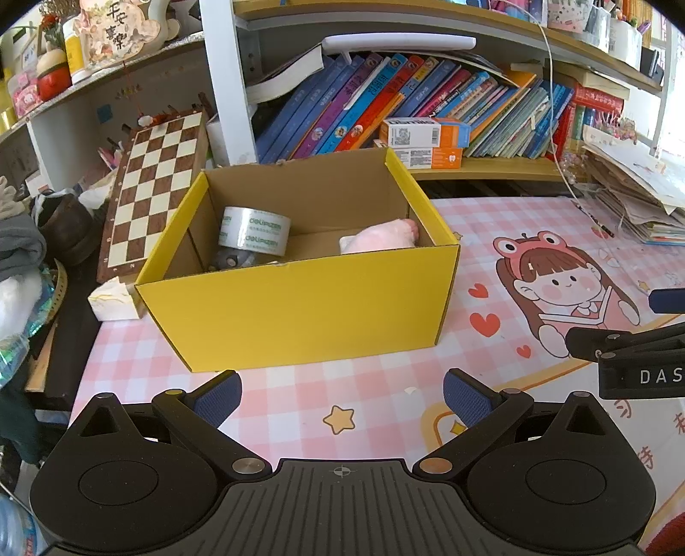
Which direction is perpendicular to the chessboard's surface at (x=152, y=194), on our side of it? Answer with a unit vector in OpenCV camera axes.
(0.01, -0.33, -0.94)

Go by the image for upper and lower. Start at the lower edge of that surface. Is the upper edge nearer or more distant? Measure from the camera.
More distant

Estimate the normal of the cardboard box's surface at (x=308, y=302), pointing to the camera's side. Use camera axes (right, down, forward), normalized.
(0.11, 0.65, -0.75)

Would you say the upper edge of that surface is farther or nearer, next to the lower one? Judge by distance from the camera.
Nearer

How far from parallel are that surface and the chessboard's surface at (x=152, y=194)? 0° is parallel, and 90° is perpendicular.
60°

